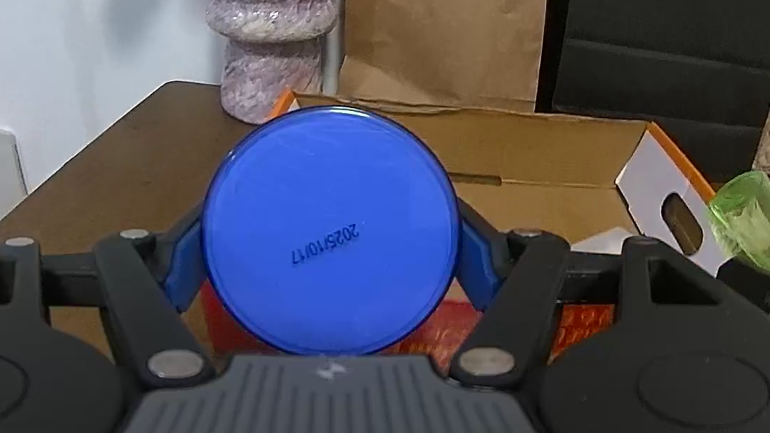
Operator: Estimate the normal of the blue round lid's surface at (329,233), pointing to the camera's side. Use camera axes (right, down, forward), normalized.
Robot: [0.09, 0.11, -0.99]
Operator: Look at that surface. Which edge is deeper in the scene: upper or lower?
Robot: the lower edge
